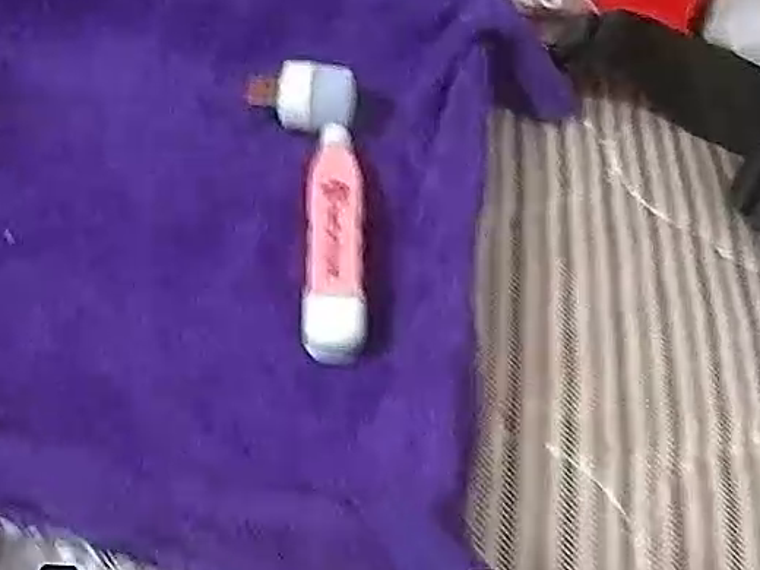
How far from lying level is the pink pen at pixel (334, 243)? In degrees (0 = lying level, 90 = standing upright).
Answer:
1 degree
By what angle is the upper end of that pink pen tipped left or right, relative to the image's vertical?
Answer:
right by 1 degree
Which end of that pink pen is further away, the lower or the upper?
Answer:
upper
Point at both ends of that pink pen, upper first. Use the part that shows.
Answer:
(335, 123) and (332, 363)
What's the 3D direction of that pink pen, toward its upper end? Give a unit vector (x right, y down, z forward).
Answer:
(-0.02, -0.76, 0.65)
